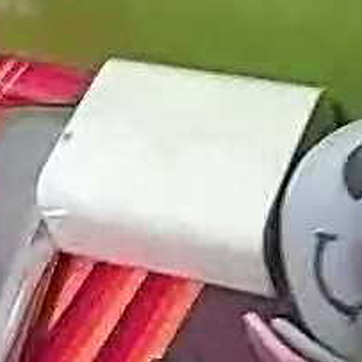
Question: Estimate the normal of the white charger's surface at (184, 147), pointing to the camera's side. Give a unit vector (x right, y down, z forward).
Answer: x=-0.24, y=-0.59, z=-0.77

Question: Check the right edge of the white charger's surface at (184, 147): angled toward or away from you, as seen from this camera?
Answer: Toward me

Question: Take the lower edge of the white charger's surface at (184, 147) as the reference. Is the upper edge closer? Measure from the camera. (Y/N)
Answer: N

